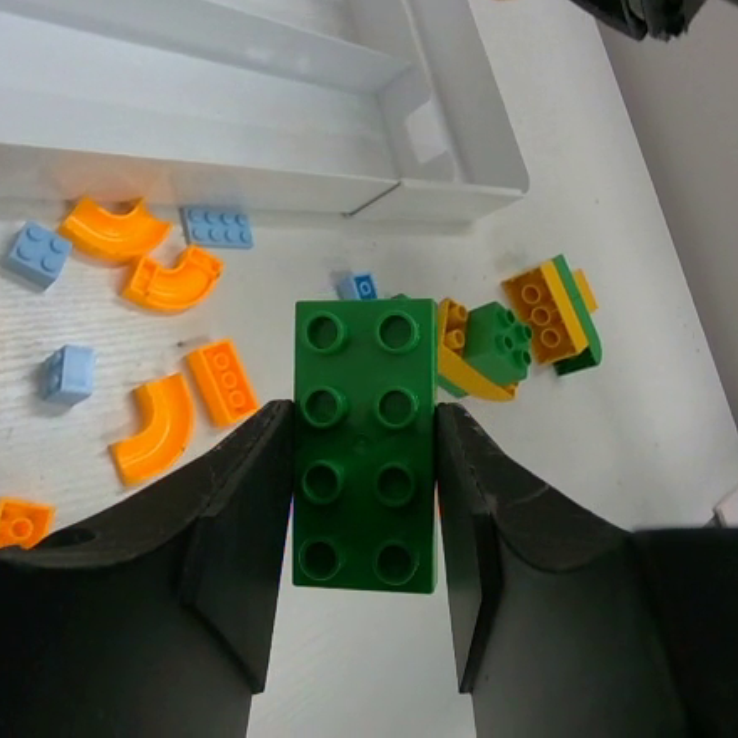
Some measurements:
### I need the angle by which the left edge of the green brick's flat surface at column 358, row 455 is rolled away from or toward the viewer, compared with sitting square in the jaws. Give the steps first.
Normal (right, down, forward): (-0.14, -0.05, -0.99)
Line between the fingertips: (1.00, -0.01, -0.05)
Result: 5 deg away from the viewer

